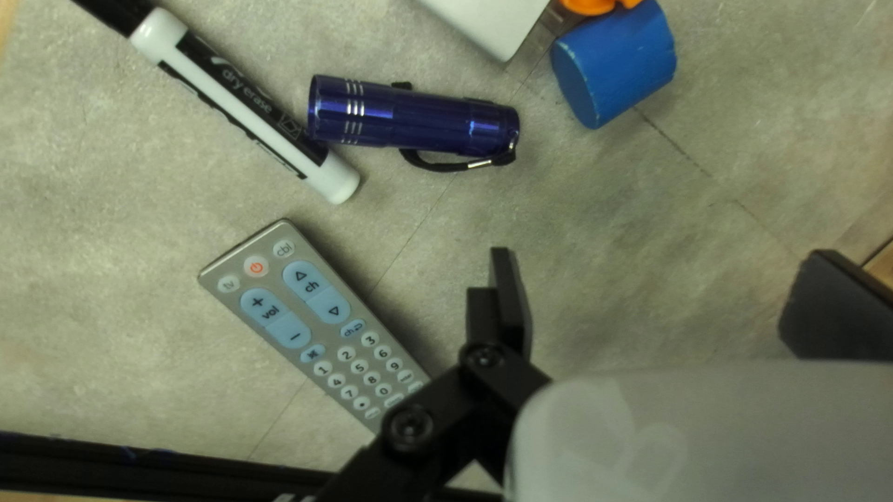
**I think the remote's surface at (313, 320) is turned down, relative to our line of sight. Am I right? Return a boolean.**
True

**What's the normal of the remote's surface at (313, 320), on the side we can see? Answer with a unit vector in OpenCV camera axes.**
[0.28, 0.50, -0.82]

